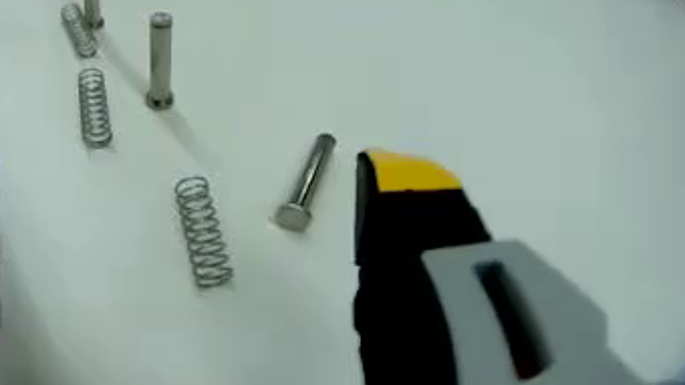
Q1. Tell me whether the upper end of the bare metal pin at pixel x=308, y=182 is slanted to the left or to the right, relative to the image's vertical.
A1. right

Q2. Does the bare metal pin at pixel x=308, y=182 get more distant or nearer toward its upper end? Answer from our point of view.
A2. more distant

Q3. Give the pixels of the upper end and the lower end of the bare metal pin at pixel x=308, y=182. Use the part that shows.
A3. x=327, y=134 and x=287, y=229

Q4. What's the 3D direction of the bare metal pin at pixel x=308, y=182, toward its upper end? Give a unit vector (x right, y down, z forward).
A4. (0.19, -0.70, 0.69)

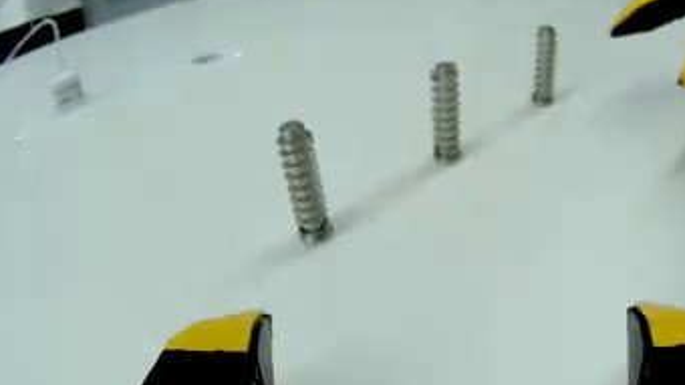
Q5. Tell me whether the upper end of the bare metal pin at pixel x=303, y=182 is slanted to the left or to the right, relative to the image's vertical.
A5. left

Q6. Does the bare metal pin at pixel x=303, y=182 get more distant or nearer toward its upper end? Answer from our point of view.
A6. nearer

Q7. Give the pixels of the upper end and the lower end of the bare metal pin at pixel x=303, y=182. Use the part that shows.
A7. x=291, y=121 and x=318, y=242

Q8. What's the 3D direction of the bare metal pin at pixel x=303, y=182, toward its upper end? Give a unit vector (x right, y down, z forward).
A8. (-0.13, -0.81, -0.58)

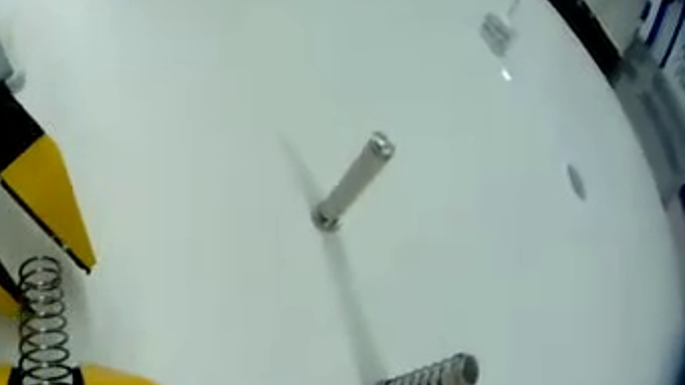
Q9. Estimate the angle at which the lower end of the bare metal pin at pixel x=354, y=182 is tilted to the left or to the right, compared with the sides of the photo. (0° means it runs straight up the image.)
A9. 38° left

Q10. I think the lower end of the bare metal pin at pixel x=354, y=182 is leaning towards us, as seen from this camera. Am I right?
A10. no

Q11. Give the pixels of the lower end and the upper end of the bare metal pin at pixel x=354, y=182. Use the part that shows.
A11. x=318, y=225 and x=387, y=137

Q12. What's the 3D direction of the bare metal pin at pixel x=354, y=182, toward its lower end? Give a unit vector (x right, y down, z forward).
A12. (-0.46, 0.53, 0.71)

